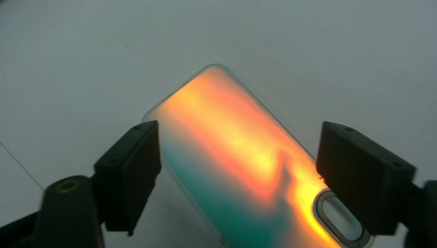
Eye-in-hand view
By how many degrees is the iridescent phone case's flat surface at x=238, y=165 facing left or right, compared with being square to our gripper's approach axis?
6° left

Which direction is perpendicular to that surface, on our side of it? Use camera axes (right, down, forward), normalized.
(-0.08, -0.28, -0.96)

